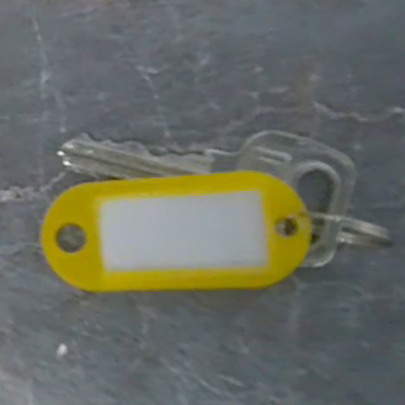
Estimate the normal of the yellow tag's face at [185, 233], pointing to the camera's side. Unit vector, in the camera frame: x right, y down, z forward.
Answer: x=0.05, y=-0.11, z=-0.99
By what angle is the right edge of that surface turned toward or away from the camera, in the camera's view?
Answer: 2° away
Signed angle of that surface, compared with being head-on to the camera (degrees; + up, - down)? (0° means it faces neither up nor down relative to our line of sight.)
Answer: 4
